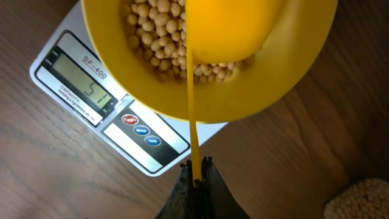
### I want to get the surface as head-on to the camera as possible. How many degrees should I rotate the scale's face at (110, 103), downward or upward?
turn it 24 deg up

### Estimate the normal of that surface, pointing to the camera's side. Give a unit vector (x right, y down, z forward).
(-0.04, 0.40, -0.92)

